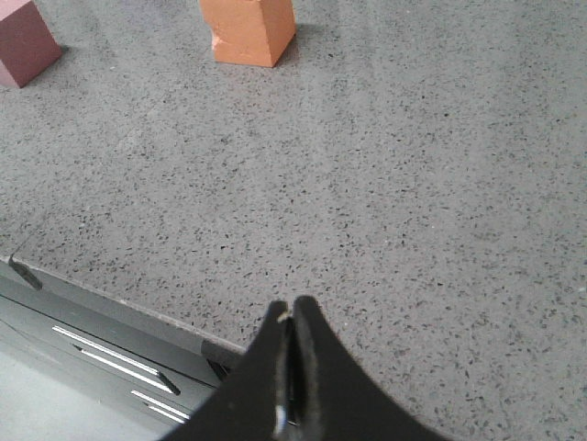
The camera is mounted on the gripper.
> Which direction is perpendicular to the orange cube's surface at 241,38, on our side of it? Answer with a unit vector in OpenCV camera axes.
(-0.35, 0.77, -0.53)
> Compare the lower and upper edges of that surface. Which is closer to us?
Upper.
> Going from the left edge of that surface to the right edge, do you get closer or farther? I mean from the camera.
Closer.
